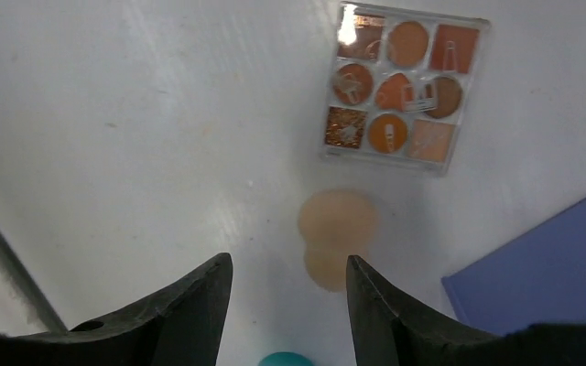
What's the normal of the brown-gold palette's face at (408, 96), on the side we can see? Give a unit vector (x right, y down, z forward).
x=-0.15, y=0.25, z=-0.96
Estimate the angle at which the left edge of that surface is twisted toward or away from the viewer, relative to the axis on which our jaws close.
7° away
